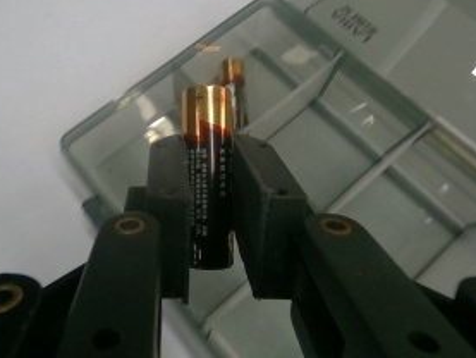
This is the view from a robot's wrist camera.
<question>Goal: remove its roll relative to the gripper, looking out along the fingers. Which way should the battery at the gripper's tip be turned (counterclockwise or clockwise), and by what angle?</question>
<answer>turn it 1° clockwise</answer>
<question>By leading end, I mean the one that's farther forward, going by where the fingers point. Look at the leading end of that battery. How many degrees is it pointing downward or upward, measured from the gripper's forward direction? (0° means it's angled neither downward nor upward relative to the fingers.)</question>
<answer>67° upward</answer>
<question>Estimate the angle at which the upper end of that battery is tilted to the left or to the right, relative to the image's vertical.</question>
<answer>2° to the left</answer>
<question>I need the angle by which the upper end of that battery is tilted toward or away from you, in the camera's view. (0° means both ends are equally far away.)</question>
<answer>1° away from me</answer>
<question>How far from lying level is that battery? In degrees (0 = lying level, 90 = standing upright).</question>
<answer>17°</answer>
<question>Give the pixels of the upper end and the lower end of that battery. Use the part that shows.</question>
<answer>210,86 and 215,269</answer>
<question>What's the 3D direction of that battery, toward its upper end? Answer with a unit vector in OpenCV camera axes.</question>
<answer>x=-0.03, y=-1.00, z=0.01</answer>
